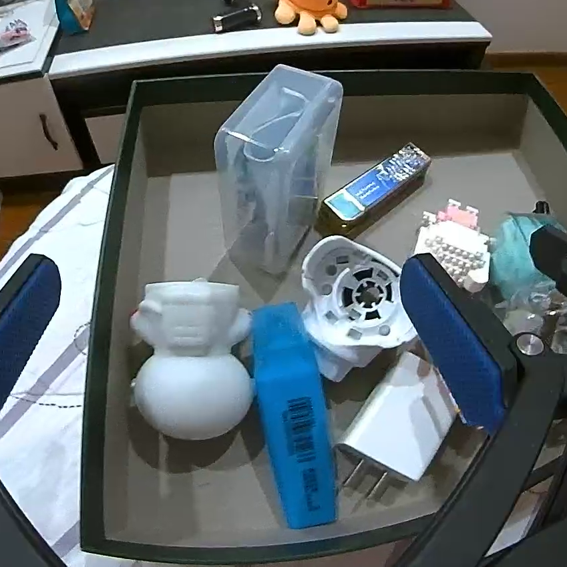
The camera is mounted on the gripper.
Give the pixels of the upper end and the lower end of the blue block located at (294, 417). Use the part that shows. (272, 305) and (315, 526)
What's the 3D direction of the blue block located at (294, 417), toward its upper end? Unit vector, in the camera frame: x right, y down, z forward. x=-0.21, y=-0.97, z=0.08
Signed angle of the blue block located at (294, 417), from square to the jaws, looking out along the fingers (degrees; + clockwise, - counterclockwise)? -13
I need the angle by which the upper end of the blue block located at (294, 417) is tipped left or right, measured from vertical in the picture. Left by 11°.
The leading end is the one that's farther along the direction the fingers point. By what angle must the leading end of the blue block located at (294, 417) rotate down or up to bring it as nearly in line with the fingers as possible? Turn it down by 48°.
